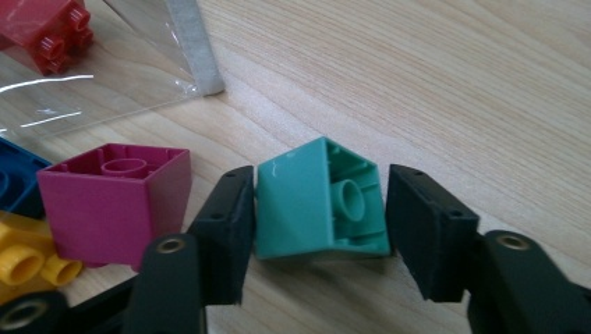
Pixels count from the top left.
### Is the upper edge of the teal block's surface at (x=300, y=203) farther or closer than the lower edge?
farther

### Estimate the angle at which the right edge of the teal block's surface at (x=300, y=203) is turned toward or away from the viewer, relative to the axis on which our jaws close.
42 degrees toward the viewer

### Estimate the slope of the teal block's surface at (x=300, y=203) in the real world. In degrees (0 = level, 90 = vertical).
41 degrees

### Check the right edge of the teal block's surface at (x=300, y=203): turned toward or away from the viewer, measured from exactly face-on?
toward the viewer

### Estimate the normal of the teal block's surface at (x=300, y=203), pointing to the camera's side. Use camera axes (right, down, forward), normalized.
(-0.66, -0.28, -0.70)

